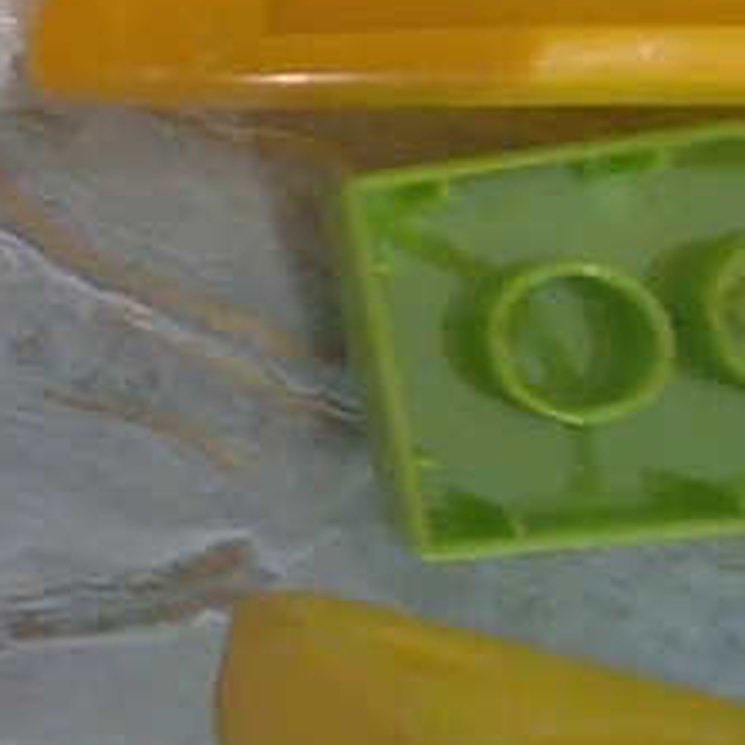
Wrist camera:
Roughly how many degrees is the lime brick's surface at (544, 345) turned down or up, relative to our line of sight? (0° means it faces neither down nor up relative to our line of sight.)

3° down

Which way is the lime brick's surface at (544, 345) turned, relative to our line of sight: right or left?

Right

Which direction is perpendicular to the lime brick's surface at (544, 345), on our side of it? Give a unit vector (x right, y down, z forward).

x=0.27, y=0.08, z=-0.96

